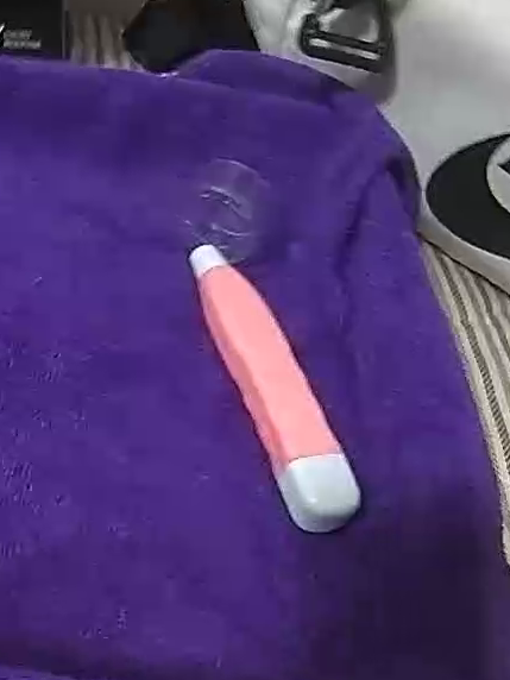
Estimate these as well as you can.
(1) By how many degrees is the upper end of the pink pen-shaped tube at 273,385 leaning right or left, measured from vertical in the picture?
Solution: left by 27°
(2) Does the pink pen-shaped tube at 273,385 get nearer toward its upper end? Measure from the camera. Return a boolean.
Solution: false
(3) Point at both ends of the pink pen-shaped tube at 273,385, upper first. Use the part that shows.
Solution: 197,247 and 338,528
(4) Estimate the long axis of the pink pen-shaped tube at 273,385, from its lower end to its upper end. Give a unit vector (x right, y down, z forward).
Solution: x=-0.37, y=-0.71, z=0.60
